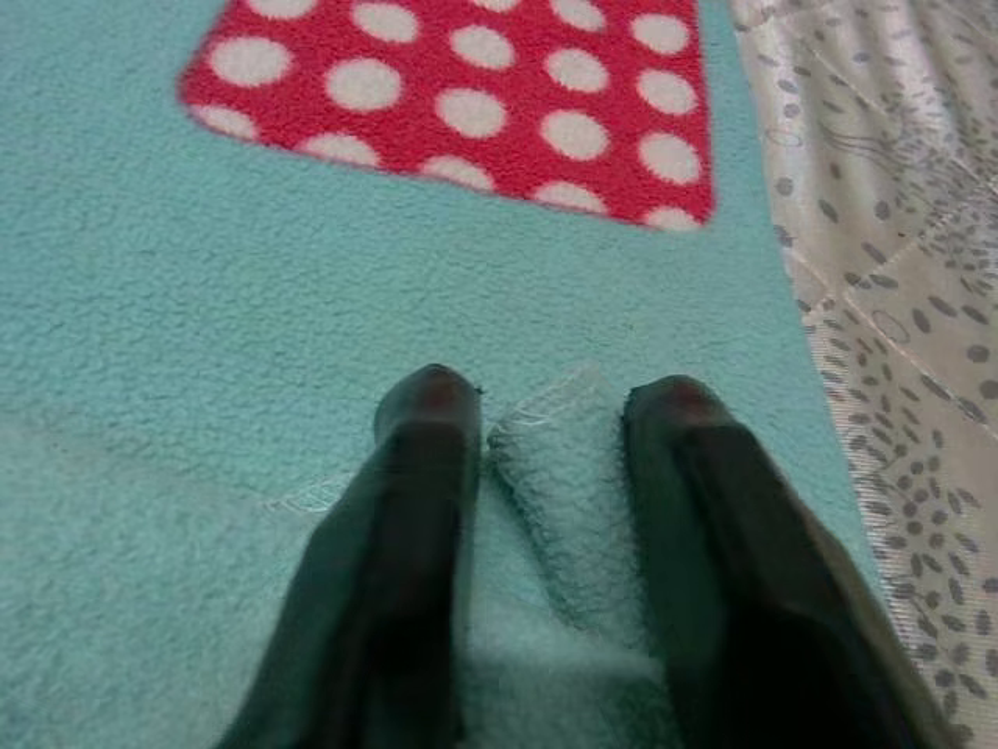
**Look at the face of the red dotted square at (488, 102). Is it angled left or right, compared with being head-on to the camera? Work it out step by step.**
Normal (right, down, forward): (0.24, -0.50, -0.83)
Result: right

